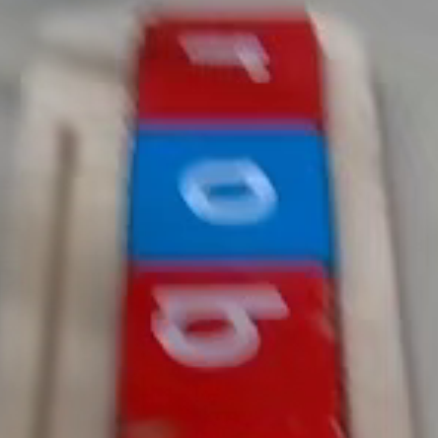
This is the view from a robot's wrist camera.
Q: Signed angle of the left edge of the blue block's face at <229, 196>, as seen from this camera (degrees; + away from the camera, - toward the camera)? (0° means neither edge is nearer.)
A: 1
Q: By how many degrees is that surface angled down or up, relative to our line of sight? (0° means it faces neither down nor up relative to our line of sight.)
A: Up by 49°.
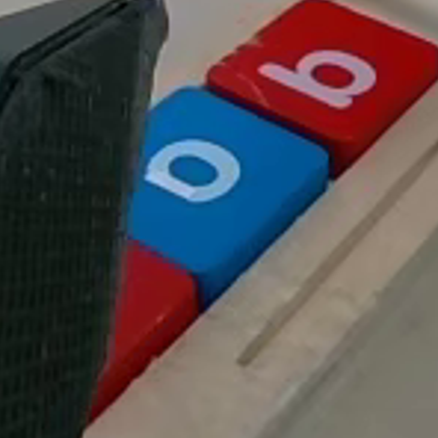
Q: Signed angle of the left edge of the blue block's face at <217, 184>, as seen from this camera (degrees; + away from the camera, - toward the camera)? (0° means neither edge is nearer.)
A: 0
